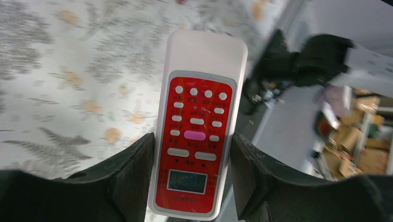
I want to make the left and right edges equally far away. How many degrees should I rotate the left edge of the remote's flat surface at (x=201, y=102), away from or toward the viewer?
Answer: Turn it away from the viewer by 3°
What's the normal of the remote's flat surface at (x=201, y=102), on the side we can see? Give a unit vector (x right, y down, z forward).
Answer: x=0.02, y=0.10, z=-0.99
